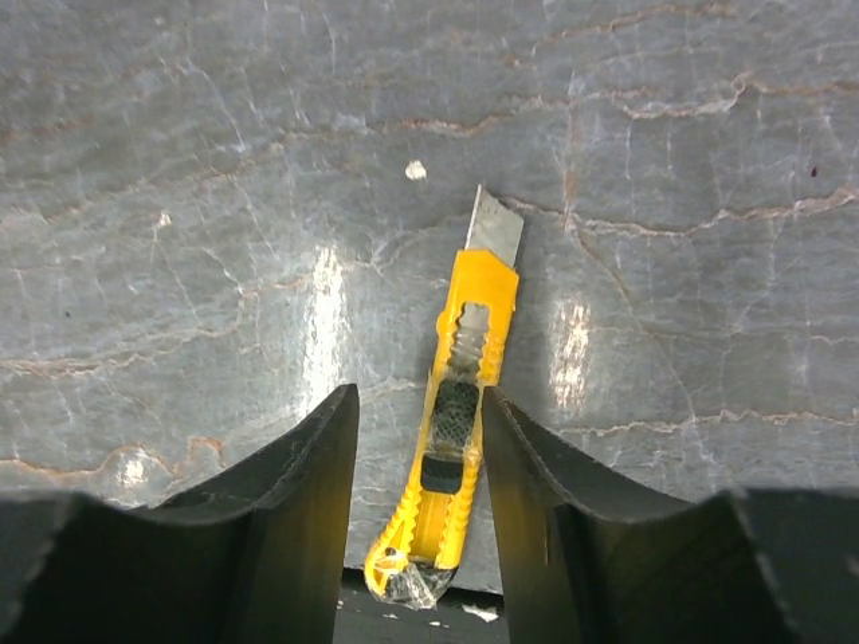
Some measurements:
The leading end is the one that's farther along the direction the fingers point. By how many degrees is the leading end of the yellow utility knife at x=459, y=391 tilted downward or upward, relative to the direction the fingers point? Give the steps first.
Ends: upper x=502, y=191; lower x=412, y=608
Axis, lower to upper (right, down, forward): (0.21, -0.98, -0.04)
Fingers: (-0.01, -0.76, 0.65)
Result: upward by 43°

